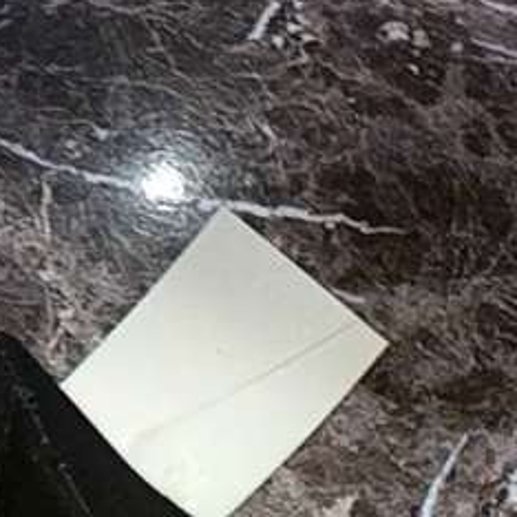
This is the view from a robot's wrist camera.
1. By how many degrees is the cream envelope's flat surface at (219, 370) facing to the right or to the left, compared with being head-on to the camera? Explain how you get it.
Normal (right, down, forward): (-0.17, -0.21, -0.96)
Result: 12 degrees left.
